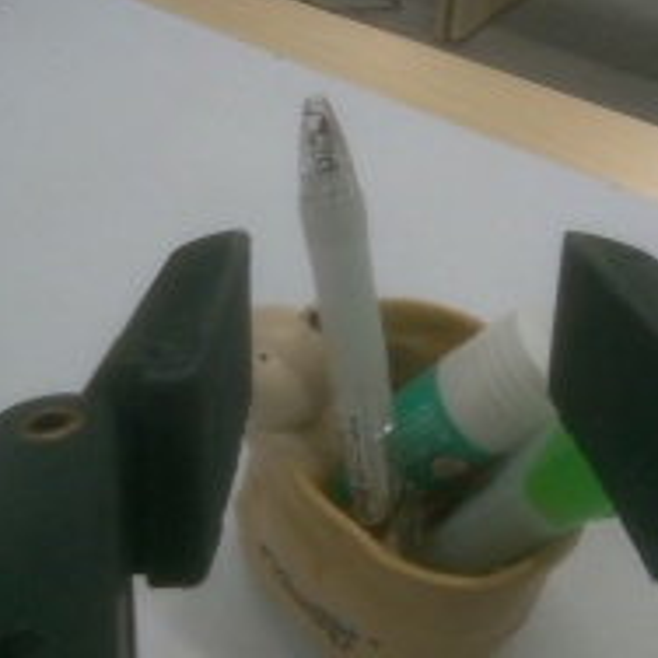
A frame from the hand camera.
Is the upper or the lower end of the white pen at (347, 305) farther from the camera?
The lower end
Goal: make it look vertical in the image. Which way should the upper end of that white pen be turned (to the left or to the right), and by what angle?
Turn it to the right by 8°
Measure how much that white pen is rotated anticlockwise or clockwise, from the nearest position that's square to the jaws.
Anticlockwise by 8°
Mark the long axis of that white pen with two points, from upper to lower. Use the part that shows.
(317, 98) and (380, 522)
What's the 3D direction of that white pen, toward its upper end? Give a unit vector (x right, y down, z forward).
(-0.13, -0.81, -0.57)
